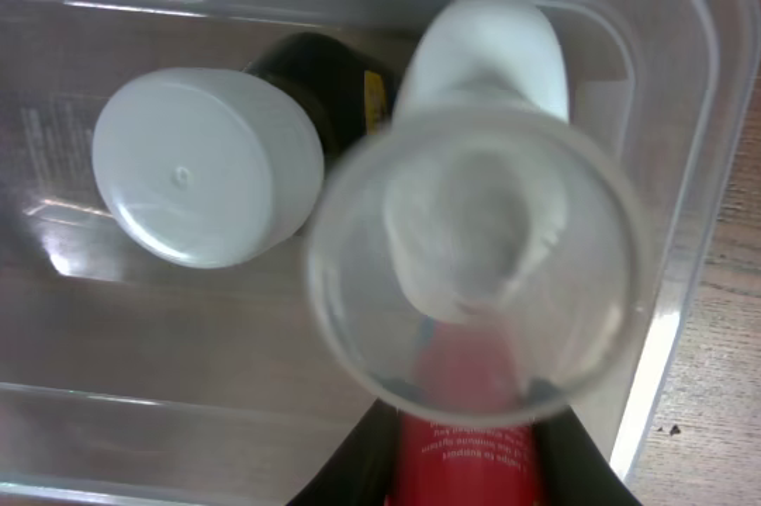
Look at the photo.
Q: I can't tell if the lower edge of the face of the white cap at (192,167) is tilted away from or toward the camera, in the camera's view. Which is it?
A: Away.
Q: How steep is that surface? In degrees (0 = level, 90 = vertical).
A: 3°.
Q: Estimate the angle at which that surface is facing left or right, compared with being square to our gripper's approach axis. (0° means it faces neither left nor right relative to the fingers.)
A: 1° left.
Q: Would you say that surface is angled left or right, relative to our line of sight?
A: Left.
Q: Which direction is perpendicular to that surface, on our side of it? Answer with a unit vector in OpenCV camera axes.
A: [-0.16, 0.30, -0.94]
